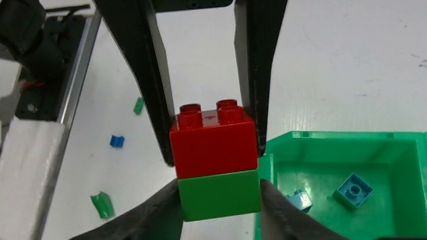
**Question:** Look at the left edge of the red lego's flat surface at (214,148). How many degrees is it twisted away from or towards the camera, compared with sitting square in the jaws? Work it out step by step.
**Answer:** Normal (right, down, forward): x=0.05, y=0.24, z=-0.97
Line between the fingertips: x=1.00, y=0.00, z=-0.07
Result: 7° towards.

